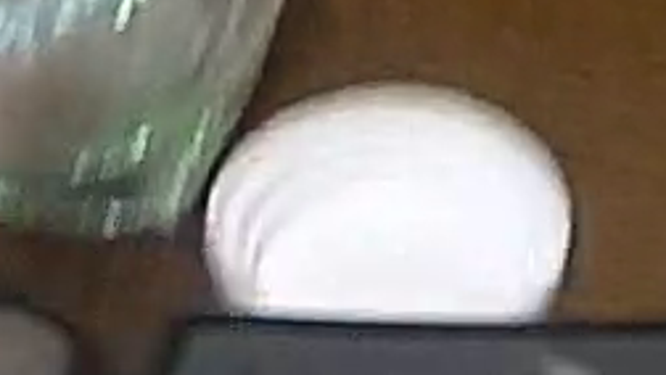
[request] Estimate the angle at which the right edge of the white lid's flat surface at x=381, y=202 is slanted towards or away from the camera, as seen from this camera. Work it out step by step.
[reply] Normal (right, down, forward): x=-0.06, y=-0.63, z=-0.77
Result: 3° towards the camera
